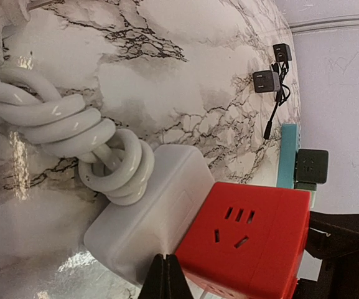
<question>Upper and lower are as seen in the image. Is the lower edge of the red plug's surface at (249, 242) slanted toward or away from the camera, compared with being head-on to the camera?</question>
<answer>Toward the camera</answer>
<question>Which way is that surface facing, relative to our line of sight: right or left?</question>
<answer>Left</answer>
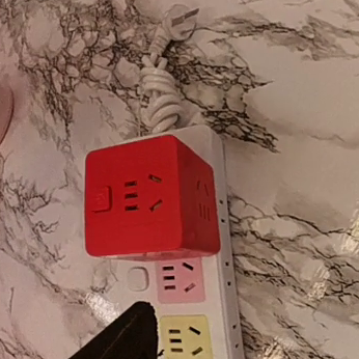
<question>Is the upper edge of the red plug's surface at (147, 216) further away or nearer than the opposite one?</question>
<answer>Further away</answer>
